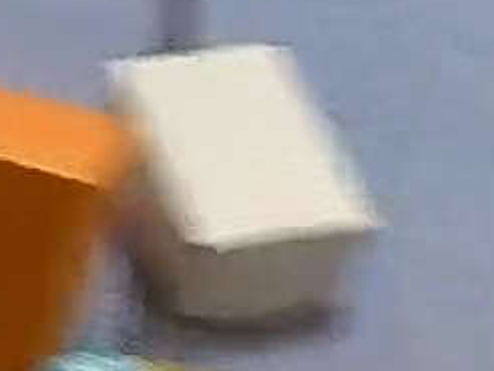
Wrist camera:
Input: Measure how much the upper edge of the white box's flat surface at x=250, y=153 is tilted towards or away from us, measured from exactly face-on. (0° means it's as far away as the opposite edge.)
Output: away by 45 deg
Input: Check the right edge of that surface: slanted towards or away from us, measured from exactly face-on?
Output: away
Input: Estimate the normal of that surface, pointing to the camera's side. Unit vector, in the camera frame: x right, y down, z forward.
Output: x=0.22, y=-0.67, z=-0.71
